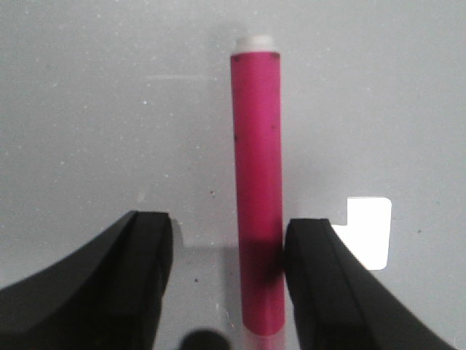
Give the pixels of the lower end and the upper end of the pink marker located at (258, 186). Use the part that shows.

(264, 349) and (254, 35)

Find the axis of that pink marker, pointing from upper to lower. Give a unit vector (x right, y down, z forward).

[0.04, 0.97, 0.23]

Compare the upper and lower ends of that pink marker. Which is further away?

Lower

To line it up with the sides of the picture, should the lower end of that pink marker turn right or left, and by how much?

Turn it 2 degrees left

